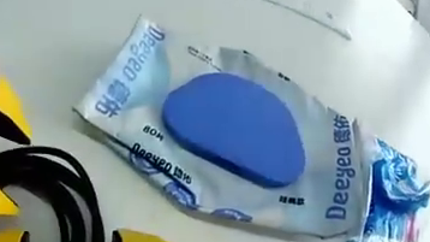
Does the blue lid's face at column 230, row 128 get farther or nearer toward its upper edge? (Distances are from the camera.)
Farther.
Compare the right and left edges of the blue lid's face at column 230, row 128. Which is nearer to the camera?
Left.
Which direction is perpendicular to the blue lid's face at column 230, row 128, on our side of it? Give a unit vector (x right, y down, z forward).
(0.24, -0.53, -0.81)
